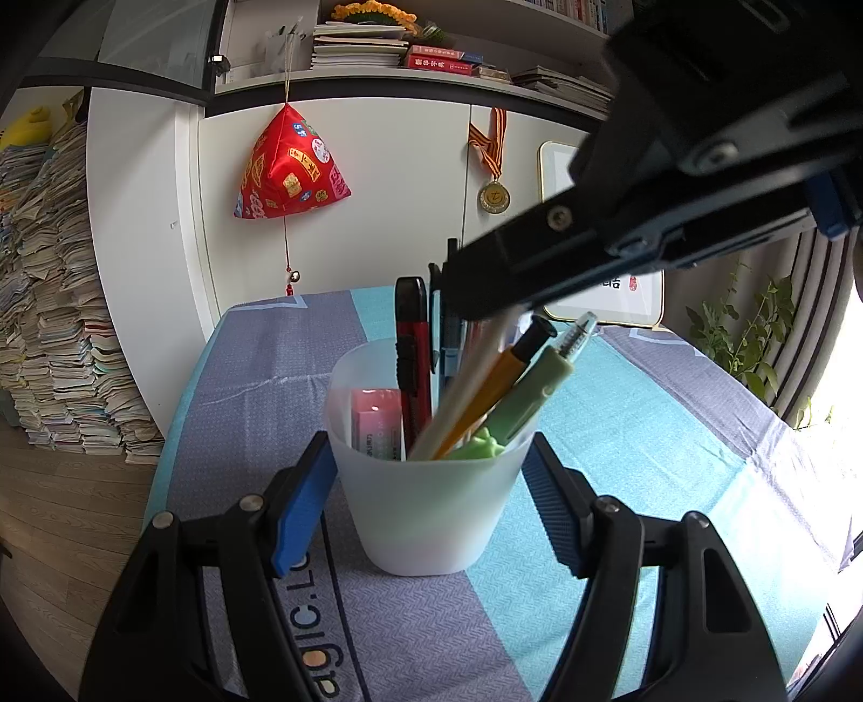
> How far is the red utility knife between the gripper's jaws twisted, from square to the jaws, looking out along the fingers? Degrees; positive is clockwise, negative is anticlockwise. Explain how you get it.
Ends: upper <412, 277>; lower <416, 453>
Axis, lower to upper (right, down, forward): (-0.02, -1.00, -0.04)
Fingers: (0.00, -0.26, 0.97)
Result: -1
